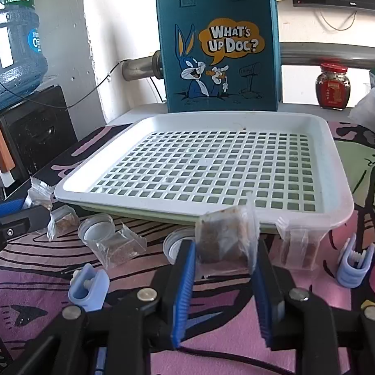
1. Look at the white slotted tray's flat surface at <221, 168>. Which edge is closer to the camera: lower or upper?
Lower
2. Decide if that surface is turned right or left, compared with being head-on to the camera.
Left
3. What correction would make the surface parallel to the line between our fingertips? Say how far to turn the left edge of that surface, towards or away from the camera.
Turn it towards the camera by 5°
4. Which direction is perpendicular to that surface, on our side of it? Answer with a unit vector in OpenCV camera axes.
x=-0.17, y=-0.82, z=-0.54
